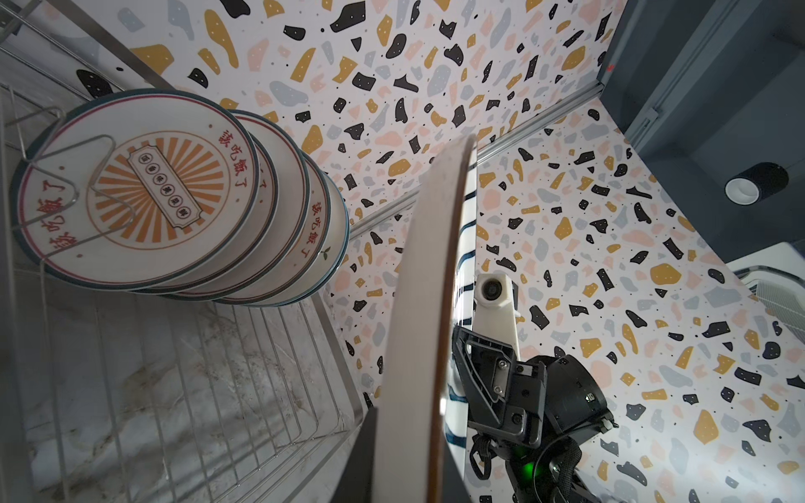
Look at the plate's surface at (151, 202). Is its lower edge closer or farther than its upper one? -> closer
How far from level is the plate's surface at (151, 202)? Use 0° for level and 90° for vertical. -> 68 degrees
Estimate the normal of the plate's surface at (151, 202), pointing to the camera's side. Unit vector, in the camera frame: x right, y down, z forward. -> (0.17, -0.37, -0.91)
